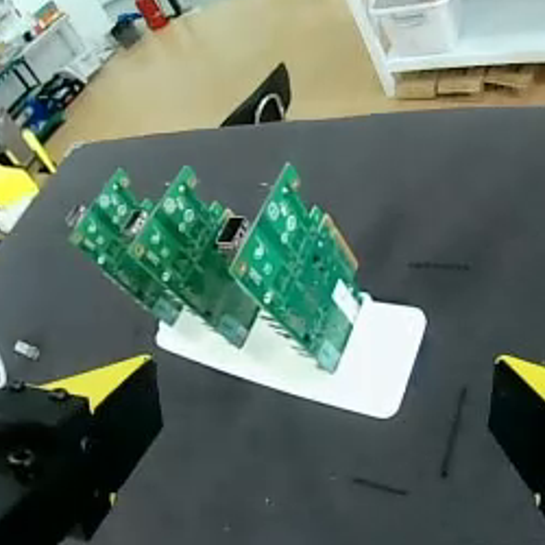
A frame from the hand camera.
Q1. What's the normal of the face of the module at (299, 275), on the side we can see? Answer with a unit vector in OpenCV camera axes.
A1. (0.79, 0.12, -0.61)

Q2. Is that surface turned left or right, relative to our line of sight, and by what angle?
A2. 56 degrees right

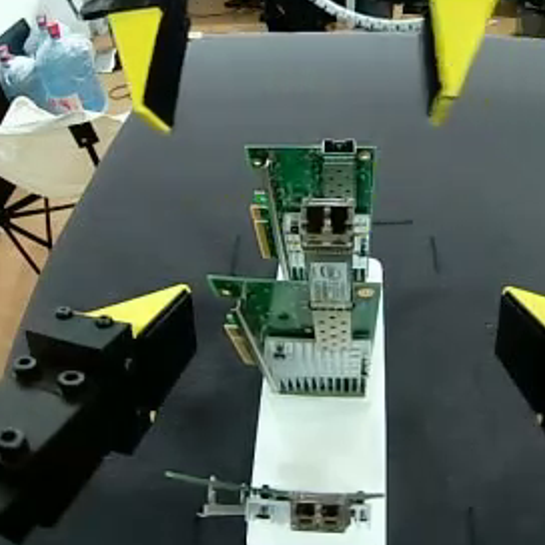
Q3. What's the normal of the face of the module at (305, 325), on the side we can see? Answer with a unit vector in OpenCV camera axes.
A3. (-0.13, 0.79, -0.59)

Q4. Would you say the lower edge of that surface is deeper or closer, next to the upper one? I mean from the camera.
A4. deeper

